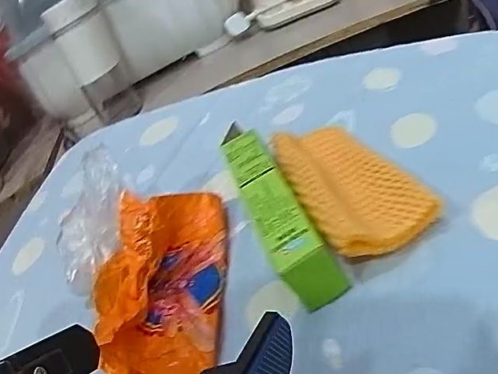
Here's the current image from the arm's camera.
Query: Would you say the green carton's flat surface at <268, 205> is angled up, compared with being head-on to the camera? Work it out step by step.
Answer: Normal (right, down, forward): (-0.47, -0.69, -0.55)
Result: Yes
